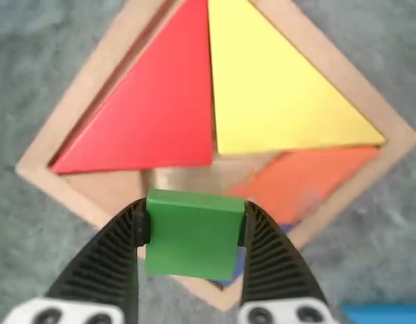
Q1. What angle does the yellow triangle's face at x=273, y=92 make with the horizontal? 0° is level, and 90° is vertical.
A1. 1°

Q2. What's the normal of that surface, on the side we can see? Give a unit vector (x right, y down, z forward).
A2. [0.03, 0.32, -0.95]

